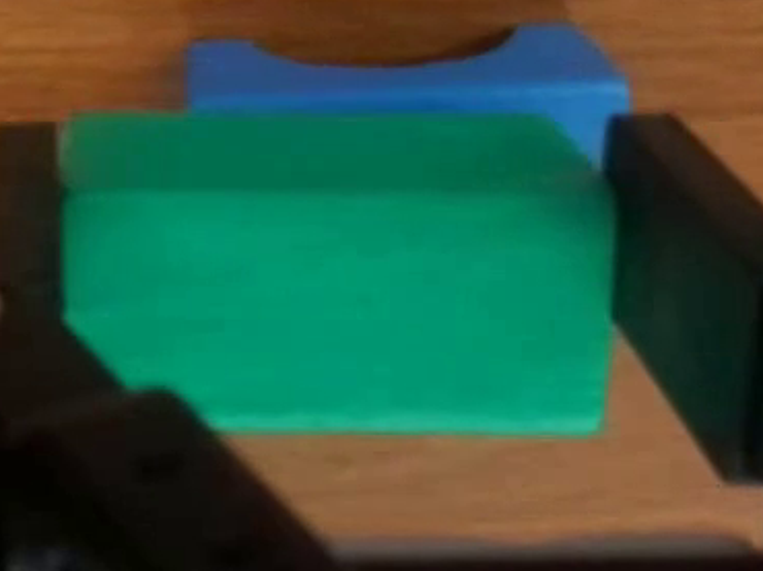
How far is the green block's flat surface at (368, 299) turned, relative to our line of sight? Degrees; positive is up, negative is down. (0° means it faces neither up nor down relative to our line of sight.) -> -8
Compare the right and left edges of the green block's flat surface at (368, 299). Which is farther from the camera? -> right
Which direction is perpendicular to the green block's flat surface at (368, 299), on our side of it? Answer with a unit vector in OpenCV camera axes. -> x=0.15, y=0.14, z=-0.98
